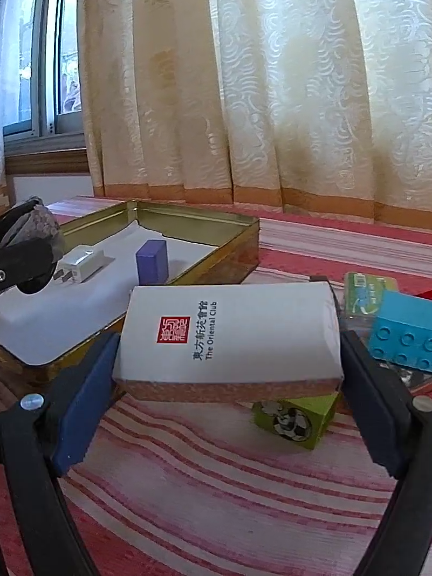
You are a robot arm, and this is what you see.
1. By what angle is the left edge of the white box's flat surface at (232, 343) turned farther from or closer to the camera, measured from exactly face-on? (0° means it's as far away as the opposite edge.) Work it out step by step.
Normal (right, down, forward): x=-0.16, y=-0.58, z=-0.80
Result: Farther from the camera by 8°
